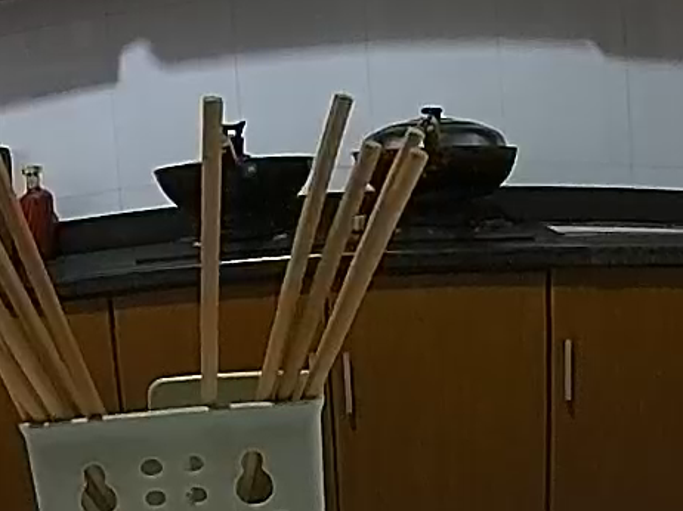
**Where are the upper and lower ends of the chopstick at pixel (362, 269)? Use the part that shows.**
(418, 141) and (308, 399)

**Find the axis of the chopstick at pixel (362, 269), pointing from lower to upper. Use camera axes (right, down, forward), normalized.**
[0.34, -0.85, -0.39]

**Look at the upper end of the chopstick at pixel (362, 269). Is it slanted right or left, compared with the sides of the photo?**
right

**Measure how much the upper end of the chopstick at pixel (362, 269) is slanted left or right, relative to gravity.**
right by 25 degrees

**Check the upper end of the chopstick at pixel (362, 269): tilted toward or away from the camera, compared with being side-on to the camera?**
toward the camera

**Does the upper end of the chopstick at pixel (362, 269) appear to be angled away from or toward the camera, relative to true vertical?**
toward the camera

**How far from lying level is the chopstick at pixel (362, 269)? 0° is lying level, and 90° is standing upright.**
59 degrees

